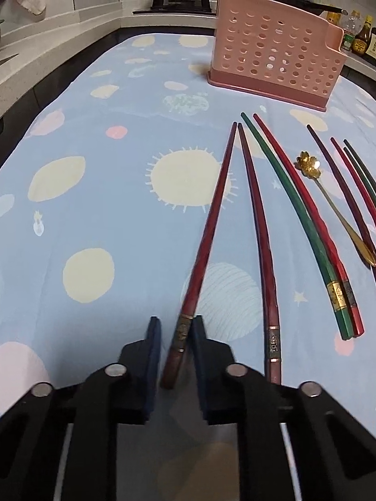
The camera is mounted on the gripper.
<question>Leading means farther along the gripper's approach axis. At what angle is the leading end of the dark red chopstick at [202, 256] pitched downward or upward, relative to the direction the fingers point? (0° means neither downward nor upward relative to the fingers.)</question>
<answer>Up by 47 deg</answer>
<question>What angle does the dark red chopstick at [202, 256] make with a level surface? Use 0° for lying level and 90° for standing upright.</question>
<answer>1 deg</answer>
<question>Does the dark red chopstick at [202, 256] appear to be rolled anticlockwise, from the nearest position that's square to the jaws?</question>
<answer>No</answer>
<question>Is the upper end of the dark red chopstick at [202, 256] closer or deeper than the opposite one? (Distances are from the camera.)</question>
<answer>Deeper</answer>
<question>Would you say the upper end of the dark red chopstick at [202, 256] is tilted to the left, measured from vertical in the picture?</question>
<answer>No</answer>
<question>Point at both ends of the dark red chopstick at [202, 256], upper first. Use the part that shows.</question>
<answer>[234, 122] and [165, 388]</answer>
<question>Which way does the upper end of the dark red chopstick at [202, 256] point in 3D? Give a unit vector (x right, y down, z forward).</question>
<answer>x=0.25, y=-0.83, z=0.50</answer>
